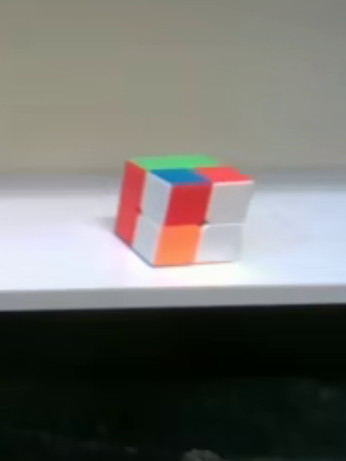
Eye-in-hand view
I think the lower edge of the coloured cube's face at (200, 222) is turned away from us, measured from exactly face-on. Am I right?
Yes.
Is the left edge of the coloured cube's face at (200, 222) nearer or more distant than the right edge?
Nearer.
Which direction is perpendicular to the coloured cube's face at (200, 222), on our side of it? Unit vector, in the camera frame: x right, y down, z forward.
[0.50, 0.45, -0.74]
